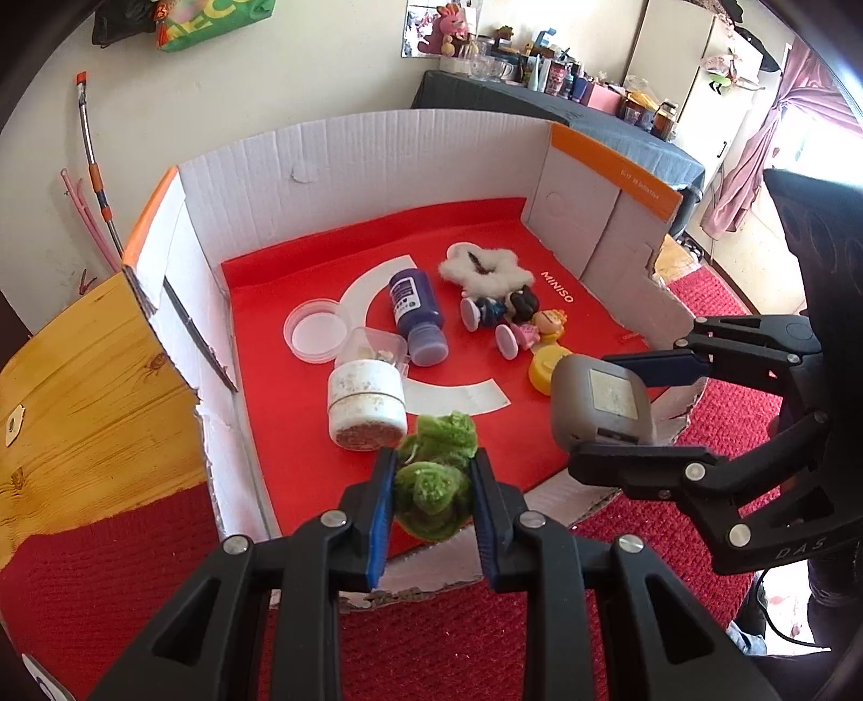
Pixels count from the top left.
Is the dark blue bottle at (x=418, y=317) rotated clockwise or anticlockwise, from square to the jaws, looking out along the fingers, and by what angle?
anticlockwise by 19°
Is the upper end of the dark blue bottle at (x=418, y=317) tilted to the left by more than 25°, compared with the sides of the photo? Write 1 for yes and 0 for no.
0
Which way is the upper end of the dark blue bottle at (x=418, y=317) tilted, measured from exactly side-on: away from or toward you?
away
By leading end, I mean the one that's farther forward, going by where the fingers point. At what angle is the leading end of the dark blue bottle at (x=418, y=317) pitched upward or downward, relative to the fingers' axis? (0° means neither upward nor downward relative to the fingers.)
up by 53°
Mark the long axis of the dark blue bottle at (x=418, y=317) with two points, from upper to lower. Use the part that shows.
(x=403, y=269) and (x=432, y=365)
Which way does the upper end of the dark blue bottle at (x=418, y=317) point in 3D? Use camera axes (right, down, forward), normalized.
x=-0.26, y=-0.87, z=0.42
